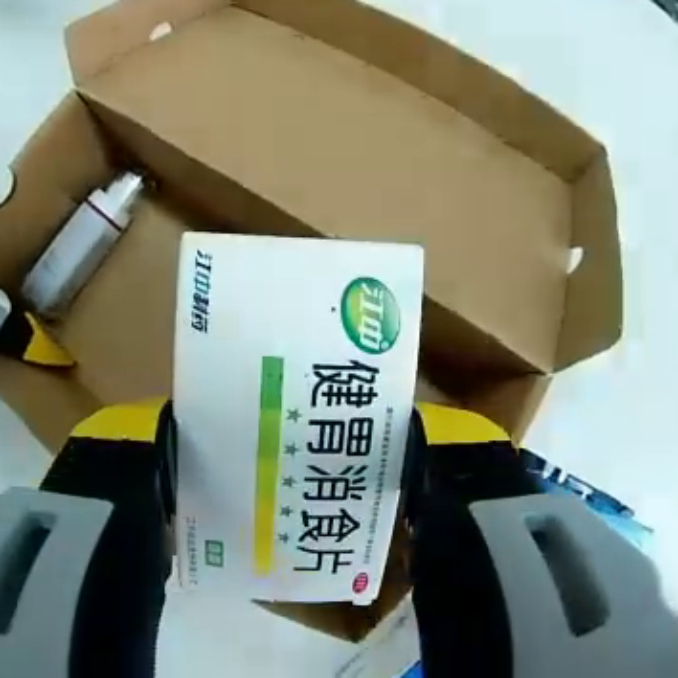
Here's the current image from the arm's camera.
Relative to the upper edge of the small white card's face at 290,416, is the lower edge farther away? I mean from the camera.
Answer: yes
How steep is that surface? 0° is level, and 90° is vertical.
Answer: 11 degrees
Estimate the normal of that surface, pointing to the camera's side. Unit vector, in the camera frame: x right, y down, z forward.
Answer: (0.13, 0.11, -0.99)
